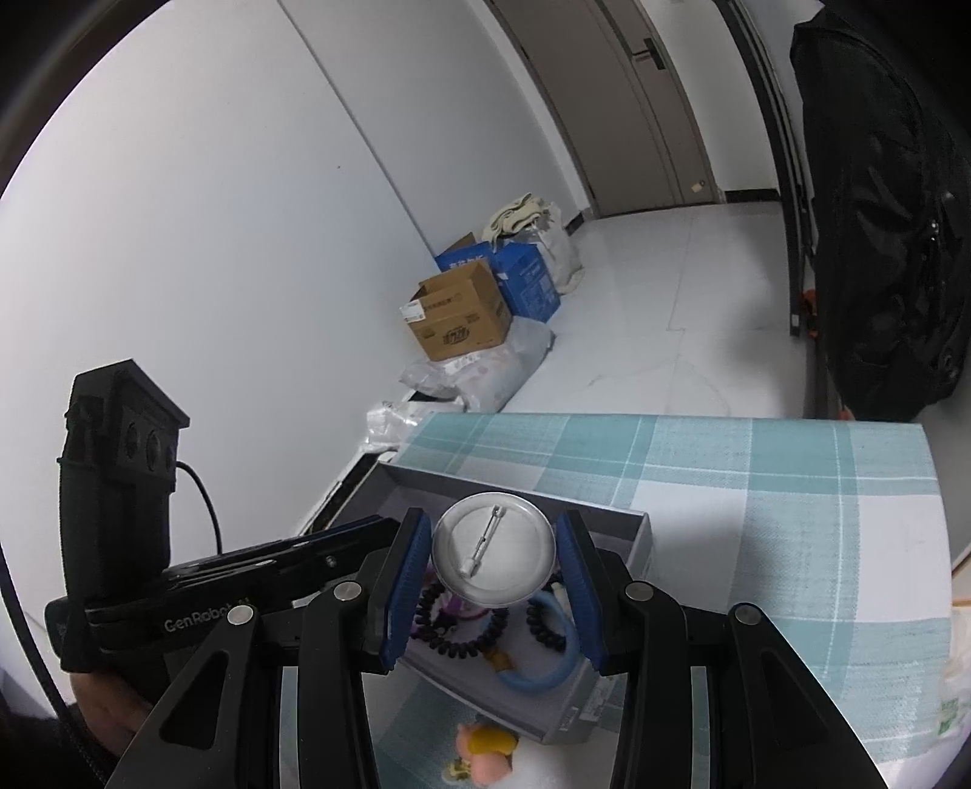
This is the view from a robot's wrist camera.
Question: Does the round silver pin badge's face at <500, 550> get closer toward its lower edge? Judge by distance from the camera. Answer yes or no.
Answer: Yes

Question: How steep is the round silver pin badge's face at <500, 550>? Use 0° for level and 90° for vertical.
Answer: 28 degrees

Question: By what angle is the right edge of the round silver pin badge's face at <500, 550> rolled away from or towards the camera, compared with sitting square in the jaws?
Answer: 0 degrees

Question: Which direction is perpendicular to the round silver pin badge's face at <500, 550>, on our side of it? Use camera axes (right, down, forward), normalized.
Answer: (-0.01, -0.69, -0.72)

